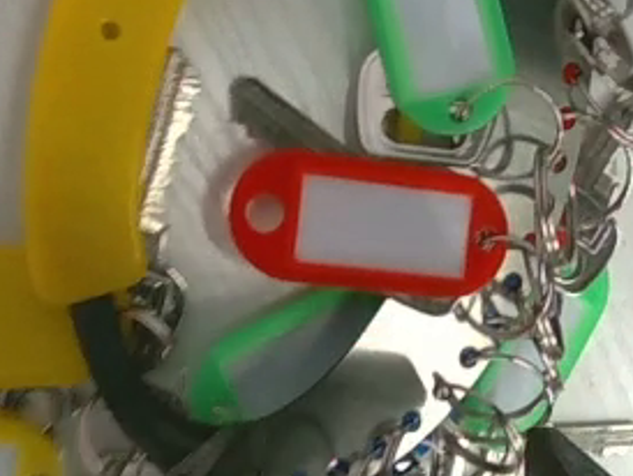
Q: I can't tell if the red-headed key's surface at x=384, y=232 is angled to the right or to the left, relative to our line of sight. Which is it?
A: To the right
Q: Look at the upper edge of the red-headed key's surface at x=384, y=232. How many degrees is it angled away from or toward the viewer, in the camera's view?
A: 0 degrees
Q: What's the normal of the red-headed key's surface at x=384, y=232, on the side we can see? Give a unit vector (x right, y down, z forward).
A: [0.26, 0.00, -0.97]
